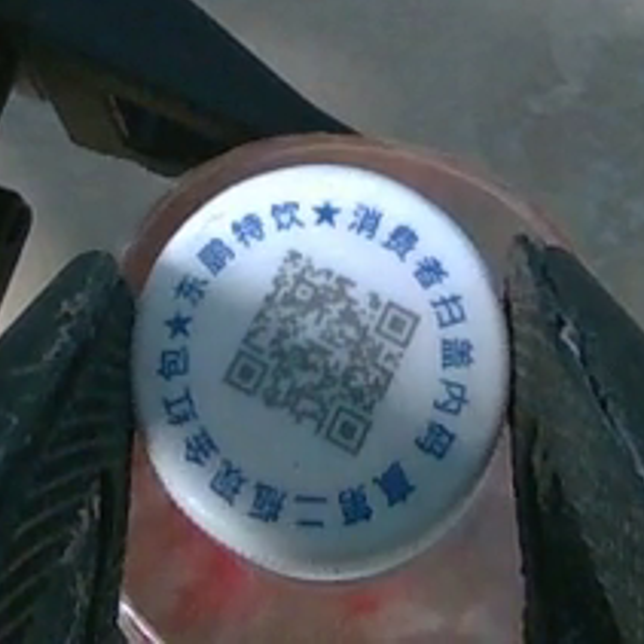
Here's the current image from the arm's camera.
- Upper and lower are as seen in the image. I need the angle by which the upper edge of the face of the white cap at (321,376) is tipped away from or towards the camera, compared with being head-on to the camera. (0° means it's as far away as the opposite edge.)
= 2 degrees away
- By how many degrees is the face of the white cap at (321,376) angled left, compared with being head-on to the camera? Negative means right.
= 3
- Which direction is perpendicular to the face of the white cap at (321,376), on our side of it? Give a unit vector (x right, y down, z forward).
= (-0.05, -0.07, -1.00)
